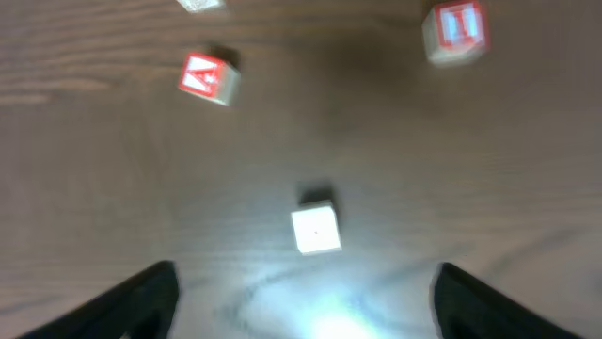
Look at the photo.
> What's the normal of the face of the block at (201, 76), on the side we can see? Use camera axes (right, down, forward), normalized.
[-0.12, 0.05, -0.99]
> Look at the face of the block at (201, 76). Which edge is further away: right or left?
The left edge
